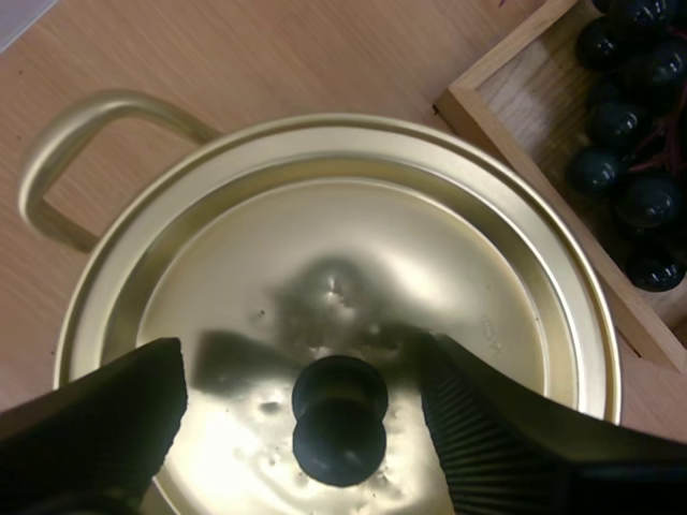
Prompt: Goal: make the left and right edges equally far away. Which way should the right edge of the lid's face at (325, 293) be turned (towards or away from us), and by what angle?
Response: turn it away from us by 3°

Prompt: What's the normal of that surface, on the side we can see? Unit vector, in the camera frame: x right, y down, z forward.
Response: x=-0.02, y=0.05, z=-1.00

